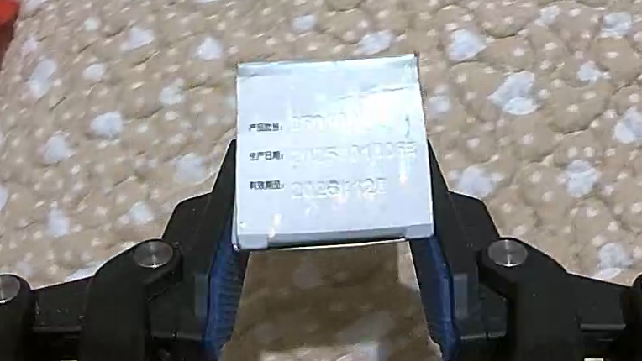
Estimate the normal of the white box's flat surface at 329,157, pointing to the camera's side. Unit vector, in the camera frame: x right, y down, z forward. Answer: [-0.05, -0.13, -0.99]
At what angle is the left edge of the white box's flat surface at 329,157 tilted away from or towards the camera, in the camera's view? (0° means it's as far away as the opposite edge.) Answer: Away from the camera by 2°
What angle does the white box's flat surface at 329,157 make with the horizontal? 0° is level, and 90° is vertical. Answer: 10°
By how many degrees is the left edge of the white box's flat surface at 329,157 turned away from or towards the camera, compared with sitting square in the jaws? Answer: Away from the camera by 3°
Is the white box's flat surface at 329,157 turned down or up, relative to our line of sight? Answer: Up
